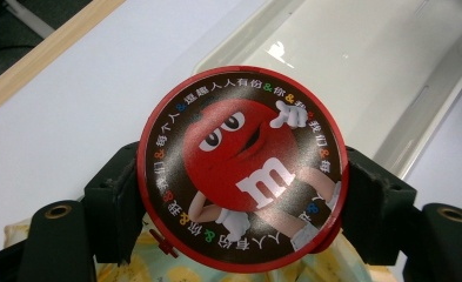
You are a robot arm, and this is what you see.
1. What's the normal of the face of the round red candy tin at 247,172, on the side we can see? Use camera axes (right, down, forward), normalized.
x=0.07, y=-0.21, z=-0.97
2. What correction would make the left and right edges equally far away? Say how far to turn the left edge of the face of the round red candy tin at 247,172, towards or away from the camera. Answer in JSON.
{"turn": "away", "degrees": 8}
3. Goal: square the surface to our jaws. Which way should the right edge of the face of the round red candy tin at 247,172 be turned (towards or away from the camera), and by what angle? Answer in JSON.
{"turn": "none", "degrees": 0}
